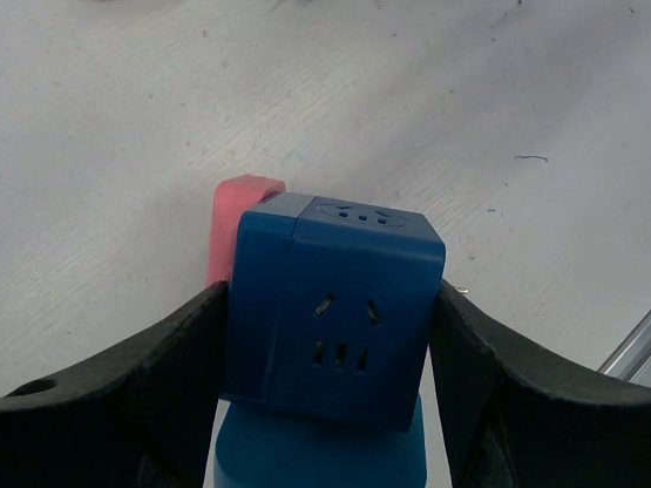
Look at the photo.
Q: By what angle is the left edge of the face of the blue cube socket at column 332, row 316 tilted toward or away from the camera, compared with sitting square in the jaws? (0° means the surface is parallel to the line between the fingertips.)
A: 2 deg away.
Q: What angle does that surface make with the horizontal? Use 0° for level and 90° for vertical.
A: 17 deg.
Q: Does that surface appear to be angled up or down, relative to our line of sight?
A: Down.
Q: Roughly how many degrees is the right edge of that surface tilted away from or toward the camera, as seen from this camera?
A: 5 deg toward.
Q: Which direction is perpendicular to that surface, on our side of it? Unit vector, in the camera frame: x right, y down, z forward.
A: x=-0.09, y=0.15, z=-0.98
